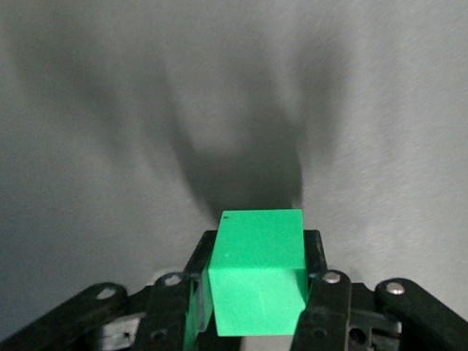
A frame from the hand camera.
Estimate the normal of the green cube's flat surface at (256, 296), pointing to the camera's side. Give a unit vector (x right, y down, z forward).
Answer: x=-0.15, y=0.40, z=-0.90
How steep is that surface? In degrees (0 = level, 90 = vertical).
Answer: 3 degrees
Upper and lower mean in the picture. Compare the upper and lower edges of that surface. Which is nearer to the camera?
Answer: upper
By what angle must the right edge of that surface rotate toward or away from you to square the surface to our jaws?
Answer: turn it away from me by 2 degrees
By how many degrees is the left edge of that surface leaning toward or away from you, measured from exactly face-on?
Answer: away by 7 degrees
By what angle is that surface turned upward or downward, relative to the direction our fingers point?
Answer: down by 11 degrees
